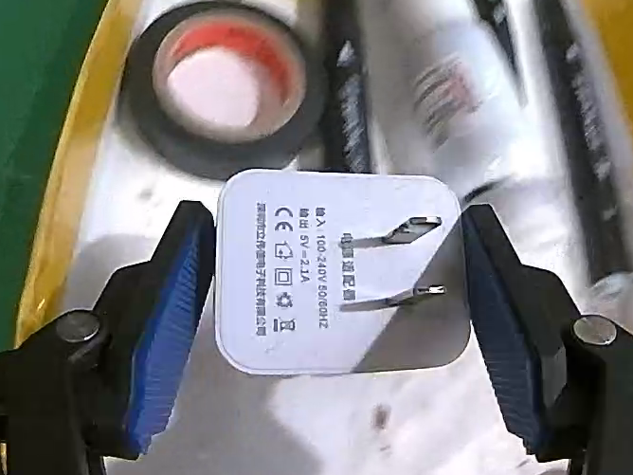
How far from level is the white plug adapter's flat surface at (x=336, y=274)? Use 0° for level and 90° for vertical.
13 degrees.
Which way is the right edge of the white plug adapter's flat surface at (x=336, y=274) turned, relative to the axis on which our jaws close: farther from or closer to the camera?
Farther.
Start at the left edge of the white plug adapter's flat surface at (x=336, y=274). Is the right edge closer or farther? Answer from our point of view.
Farther.
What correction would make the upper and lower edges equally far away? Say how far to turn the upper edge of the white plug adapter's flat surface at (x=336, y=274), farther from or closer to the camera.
Turn it 3 degrees closer to the camera.
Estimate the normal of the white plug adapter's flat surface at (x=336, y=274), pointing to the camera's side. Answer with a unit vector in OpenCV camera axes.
(0.15, -0.12, -0.98)
